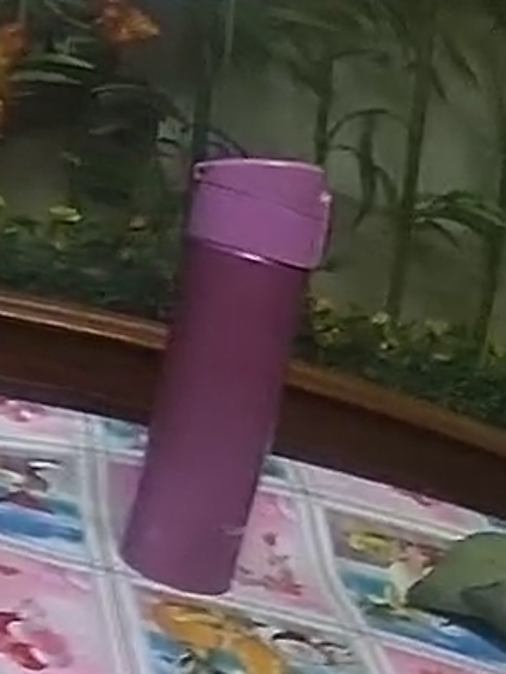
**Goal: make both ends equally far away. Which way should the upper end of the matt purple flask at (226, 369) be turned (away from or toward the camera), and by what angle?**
Turn it away from the camera by 10 deg.

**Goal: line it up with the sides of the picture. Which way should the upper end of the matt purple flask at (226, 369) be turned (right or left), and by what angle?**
Turn it left by 13 deg.

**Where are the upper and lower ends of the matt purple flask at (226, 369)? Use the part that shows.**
(267, 151) and (169, 586)

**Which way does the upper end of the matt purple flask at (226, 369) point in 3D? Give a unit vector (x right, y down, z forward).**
x=0.26, y=-0.96, z=-0.13

